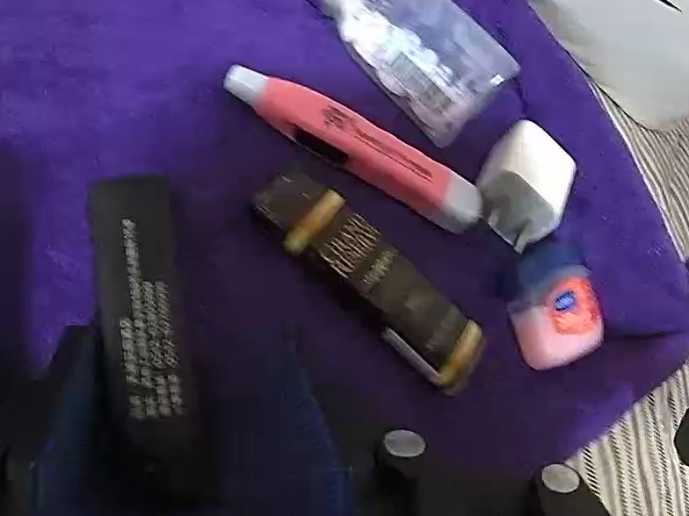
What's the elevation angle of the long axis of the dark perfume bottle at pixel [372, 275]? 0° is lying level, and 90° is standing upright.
0°
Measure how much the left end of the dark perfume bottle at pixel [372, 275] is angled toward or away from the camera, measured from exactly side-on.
Toward by 7°
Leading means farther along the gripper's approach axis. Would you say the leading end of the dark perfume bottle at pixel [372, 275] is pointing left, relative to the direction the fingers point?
Yes
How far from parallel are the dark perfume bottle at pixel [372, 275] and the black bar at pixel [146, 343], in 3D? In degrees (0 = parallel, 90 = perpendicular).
36°
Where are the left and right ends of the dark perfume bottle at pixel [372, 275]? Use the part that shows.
[267, 179] and [473, 372]
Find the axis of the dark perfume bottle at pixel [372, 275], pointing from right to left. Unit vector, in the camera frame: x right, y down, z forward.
x=-0.73, y=-0.68, z=-0.06
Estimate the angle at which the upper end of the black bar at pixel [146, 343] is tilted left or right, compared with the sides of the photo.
Left by 9°
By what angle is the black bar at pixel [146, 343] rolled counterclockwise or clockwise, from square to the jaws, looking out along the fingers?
Counterclockwise by 13°
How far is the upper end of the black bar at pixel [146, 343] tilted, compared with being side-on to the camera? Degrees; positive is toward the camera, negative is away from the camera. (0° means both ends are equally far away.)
-12
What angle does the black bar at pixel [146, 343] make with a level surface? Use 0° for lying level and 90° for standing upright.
1°
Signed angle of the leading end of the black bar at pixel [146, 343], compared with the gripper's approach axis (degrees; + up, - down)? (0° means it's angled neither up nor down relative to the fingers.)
50
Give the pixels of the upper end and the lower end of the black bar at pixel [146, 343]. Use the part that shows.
[123, 176] and [174, 507]
